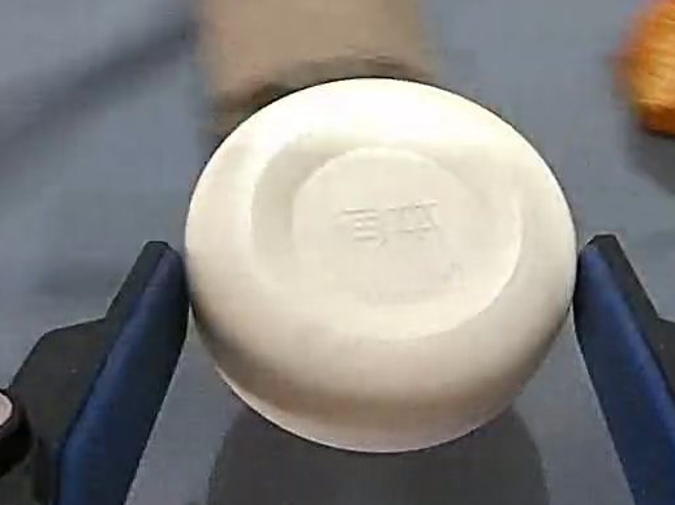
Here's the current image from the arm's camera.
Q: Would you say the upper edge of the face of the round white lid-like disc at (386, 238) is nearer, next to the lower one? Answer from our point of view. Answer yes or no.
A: No.
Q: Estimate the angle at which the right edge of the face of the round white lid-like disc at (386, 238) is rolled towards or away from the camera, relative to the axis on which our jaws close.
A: Away by 4 deg.
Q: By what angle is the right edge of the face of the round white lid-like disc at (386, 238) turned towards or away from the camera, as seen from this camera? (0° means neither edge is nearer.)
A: Away by 6 deg.
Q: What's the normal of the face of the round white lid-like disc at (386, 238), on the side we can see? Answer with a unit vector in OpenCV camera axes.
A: [0.05, -0.37, -0.93]
